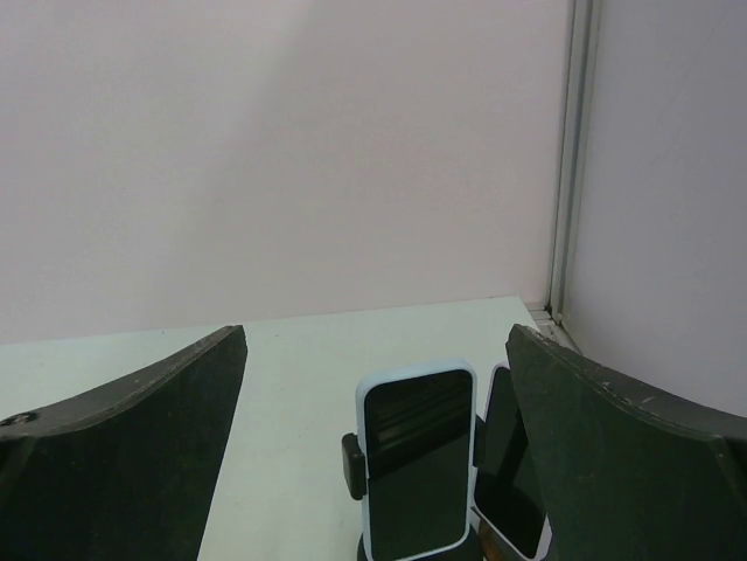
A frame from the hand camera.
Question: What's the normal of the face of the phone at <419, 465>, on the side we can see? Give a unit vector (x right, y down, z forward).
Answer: x=0.25, y=0.31, z=-0.92

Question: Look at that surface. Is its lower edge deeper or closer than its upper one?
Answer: Deeper

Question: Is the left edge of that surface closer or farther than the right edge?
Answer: Closer

